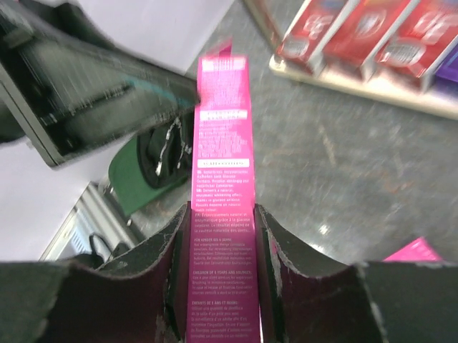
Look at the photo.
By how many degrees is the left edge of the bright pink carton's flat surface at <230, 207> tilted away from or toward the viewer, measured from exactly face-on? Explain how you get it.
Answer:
Normal (right, down, forward): x=-0.04, y=-0.41, z=-0.91
Result: Away by 2°
